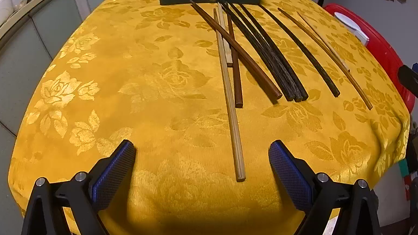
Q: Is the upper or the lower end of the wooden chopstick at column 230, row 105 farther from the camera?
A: upper
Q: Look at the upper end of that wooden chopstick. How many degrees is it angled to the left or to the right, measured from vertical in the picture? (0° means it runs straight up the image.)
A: left by 9°
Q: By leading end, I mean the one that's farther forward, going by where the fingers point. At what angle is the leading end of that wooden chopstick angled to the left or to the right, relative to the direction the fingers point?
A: left by 2°
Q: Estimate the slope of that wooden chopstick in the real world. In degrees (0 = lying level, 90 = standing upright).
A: 1°
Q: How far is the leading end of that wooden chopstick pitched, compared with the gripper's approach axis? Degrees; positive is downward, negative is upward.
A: -37
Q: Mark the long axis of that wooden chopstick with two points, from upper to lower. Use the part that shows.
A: column 216, row 30 and column 240, row 181
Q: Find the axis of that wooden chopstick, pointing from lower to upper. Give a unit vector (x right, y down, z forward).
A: x=-0.05, y=-0.86, z=0.51
